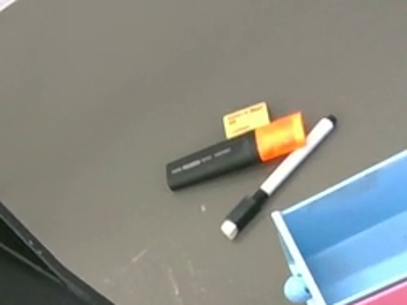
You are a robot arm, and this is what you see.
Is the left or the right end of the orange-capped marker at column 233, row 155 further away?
Left.
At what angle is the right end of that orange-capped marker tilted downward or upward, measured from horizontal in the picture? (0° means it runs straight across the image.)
Up by 19°.
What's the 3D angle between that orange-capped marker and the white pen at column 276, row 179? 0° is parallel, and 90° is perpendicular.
38°.
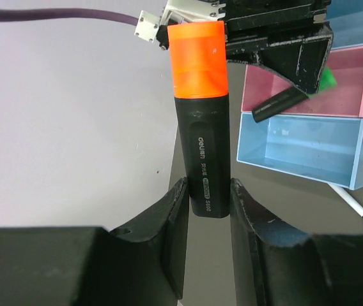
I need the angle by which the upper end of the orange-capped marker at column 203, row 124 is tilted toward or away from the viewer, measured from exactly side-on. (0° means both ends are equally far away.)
Toward by 19°.
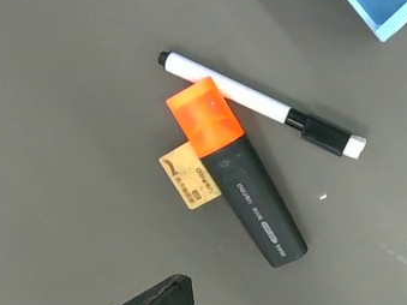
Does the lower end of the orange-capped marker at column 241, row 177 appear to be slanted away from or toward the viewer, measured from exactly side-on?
Away.
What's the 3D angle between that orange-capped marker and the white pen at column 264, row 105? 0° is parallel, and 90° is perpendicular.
38°.
